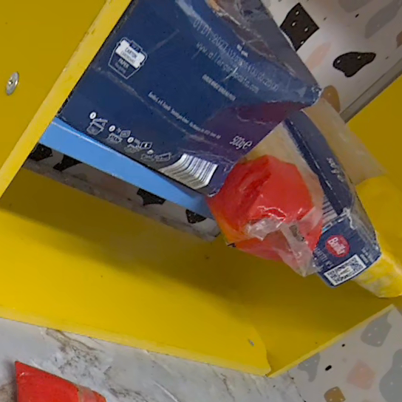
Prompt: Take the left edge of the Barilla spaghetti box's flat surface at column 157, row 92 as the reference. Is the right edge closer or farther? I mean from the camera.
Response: farther

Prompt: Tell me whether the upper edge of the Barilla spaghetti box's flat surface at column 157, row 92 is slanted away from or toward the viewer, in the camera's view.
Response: toward the viewer

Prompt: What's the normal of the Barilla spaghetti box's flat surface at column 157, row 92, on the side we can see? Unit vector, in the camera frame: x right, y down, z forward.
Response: [0.26, 0.59, -0.77]

